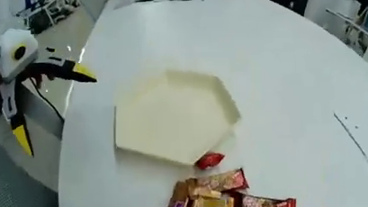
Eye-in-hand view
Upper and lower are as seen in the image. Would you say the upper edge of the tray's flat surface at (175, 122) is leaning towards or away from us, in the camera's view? Away
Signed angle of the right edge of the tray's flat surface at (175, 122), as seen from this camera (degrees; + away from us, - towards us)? -7
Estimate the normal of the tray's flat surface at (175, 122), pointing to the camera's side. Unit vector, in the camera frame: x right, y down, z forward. (-0.05, -0.72, -0.69)
